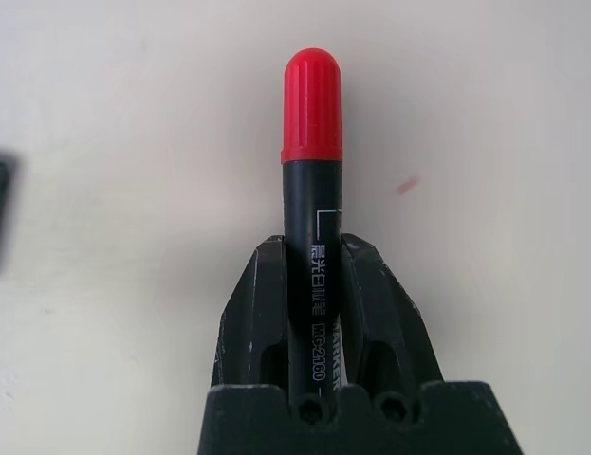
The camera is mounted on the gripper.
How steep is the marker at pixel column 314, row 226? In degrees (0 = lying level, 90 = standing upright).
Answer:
2 degrees
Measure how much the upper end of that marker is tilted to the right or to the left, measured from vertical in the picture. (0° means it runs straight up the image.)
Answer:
left by 1 degree
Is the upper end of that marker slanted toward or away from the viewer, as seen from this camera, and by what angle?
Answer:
away by 1 degree
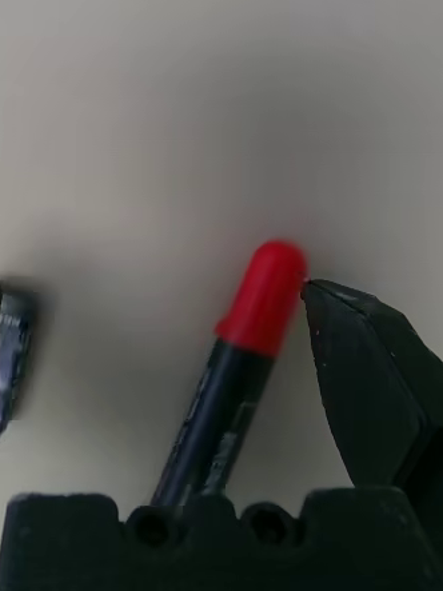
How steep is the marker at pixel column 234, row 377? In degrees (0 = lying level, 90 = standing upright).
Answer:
1 degree
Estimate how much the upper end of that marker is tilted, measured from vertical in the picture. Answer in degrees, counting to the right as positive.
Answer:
22
